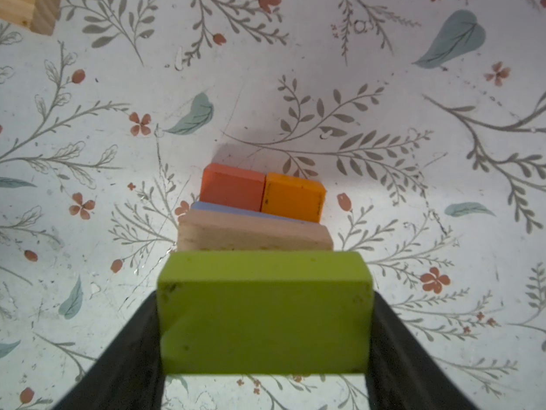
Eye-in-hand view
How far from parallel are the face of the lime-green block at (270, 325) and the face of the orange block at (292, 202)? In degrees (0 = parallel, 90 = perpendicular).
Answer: 5 degrees.
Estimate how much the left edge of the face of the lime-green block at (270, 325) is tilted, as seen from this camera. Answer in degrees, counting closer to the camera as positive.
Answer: 2
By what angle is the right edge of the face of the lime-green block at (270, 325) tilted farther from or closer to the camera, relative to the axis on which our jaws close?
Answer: 0 degrees.
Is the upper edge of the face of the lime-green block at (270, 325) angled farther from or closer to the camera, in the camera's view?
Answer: Closer.
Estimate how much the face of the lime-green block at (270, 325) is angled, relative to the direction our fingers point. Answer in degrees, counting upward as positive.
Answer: 18
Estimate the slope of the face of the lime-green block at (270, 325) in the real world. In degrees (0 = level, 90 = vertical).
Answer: 4 degrees.
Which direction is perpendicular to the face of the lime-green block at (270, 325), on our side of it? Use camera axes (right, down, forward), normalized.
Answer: (0.04, 0.34, -0.94)
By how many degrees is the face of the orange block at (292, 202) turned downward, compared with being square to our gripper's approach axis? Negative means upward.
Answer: -22
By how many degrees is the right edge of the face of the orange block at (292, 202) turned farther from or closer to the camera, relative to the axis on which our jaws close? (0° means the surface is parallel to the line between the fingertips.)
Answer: 3 degrees closer.
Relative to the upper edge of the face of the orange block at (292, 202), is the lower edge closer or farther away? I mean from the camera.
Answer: Farther away.
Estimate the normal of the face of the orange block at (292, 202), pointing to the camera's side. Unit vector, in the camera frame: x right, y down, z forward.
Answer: (-0.02, 0.28, -0.96)
